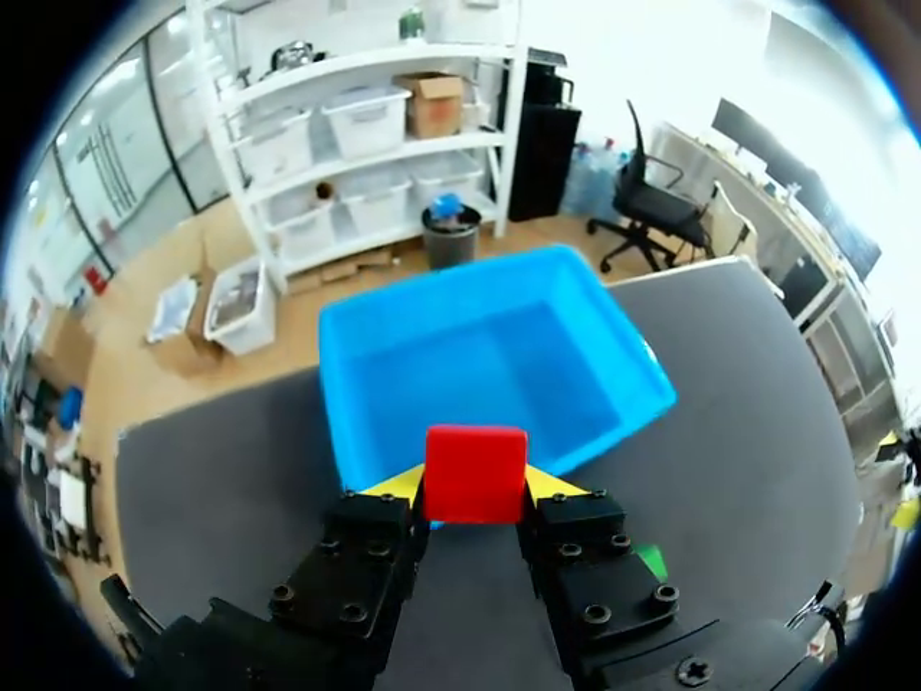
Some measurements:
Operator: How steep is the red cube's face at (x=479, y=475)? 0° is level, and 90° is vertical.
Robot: 26°
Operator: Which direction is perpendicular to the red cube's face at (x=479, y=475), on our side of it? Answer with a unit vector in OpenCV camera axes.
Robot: (-0.03, -0.13, -0.99)
